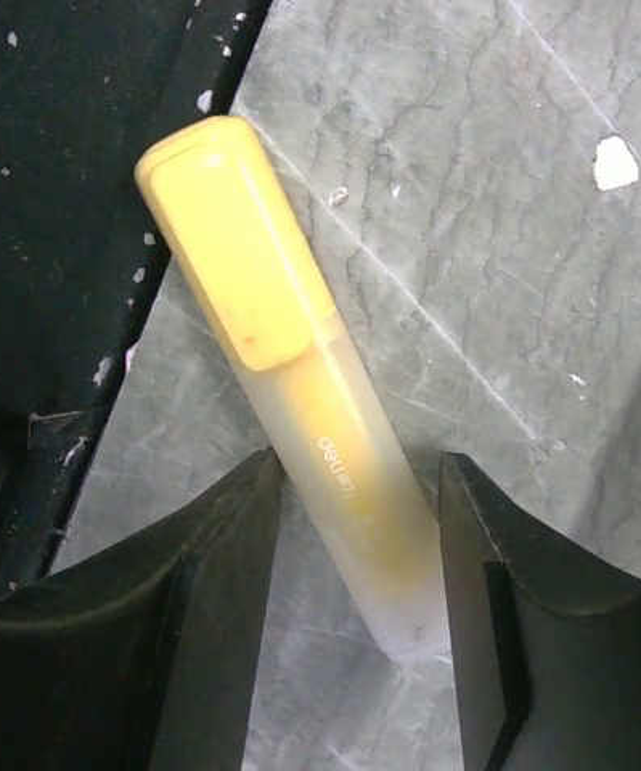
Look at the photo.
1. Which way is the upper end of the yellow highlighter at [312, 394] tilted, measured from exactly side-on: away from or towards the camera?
towards
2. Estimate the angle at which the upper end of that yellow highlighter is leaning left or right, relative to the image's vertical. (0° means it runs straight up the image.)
left by 24°
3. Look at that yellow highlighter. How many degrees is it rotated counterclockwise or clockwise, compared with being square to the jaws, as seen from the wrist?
counterclockwise by 26°
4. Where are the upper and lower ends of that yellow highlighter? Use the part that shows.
[190, 125] and [432, 657]
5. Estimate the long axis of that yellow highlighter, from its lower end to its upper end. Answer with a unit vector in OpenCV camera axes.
[-0.40, -0.89, -0.23]
